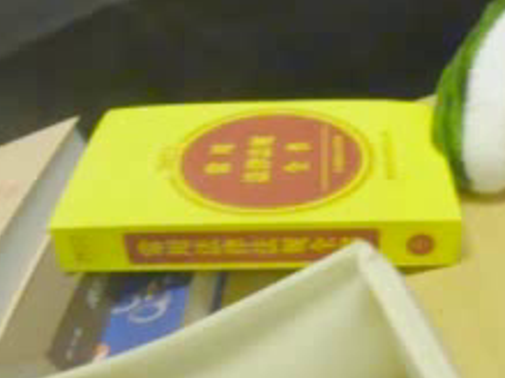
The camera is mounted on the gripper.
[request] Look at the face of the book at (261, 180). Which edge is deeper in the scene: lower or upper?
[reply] Upper
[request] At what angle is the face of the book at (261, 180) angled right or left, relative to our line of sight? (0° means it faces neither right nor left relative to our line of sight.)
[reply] Left by 5°
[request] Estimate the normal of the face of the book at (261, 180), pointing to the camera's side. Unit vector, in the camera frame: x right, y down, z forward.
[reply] x=-0.06, y=-0.78, z=-0.62
